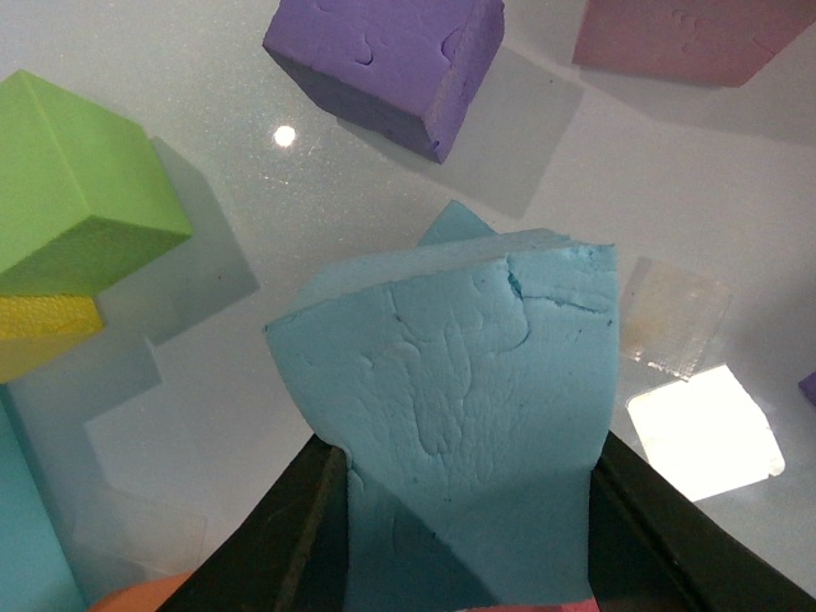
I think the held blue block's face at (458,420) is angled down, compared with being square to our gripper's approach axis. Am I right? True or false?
False
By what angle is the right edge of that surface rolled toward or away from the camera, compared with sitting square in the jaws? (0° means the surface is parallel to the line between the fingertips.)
4 degrees toward
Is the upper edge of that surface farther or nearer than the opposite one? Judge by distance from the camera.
Nearer
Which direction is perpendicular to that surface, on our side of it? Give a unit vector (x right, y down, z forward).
[-0.05, 0.16, -0.99]
